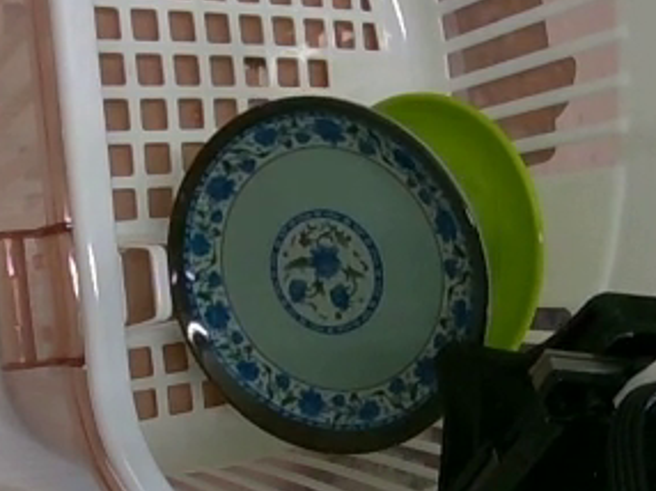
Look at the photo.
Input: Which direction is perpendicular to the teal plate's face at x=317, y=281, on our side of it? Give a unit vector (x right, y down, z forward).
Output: x=0.32, y=-0.21, z=-0.93
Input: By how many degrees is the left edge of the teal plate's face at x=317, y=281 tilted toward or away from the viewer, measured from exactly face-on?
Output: Toward by 18 degrees
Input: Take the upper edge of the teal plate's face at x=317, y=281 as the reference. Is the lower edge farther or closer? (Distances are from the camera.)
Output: Closer
